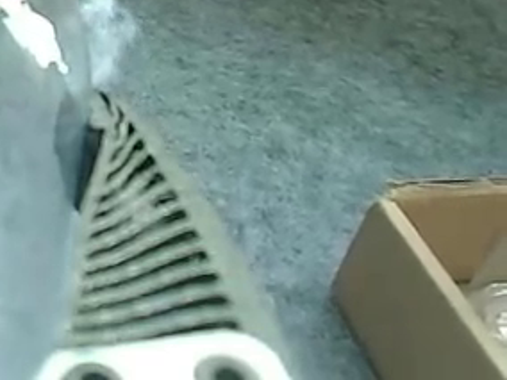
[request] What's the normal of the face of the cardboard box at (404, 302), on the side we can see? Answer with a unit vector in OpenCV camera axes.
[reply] x=-0.87, y=0.10, z=-0.48
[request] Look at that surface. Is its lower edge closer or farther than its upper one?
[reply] Farther
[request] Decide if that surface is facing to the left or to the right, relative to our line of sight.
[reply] To the left
